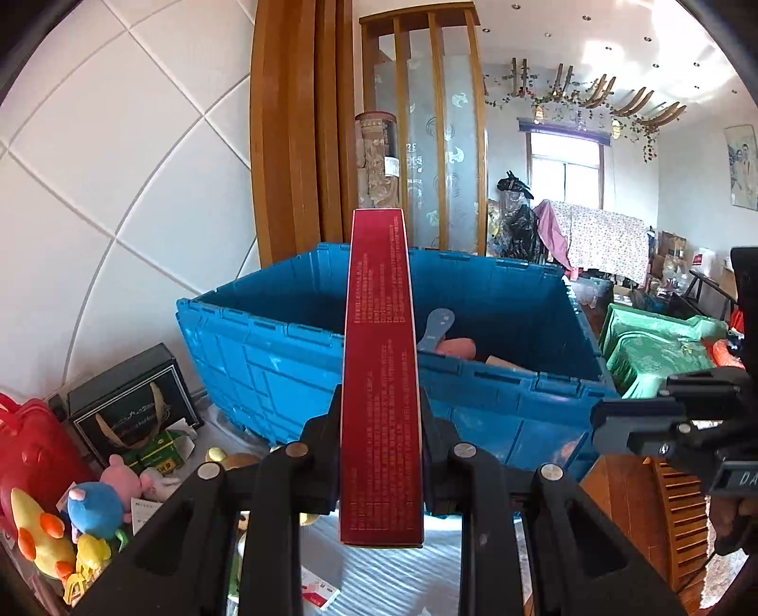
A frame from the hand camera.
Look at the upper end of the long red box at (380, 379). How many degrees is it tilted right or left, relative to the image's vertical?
0°
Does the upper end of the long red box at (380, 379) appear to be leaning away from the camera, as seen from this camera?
Yes
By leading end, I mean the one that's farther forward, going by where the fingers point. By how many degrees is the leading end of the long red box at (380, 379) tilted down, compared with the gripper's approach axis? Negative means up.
-44
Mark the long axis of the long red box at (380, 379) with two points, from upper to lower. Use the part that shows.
(379, 208) and (379, 547)
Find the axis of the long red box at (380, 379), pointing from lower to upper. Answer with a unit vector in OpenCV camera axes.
(0.00, -0.84, 0.54)
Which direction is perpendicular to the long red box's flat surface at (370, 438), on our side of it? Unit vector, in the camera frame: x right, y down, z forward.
(-0.13, -0.54, -0.83)
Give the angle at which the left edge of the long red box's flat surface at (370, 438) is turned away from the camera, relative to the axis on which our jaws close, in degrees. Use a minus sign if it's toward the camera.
8
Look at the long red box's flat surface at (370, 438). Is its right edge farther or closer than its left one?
Closer
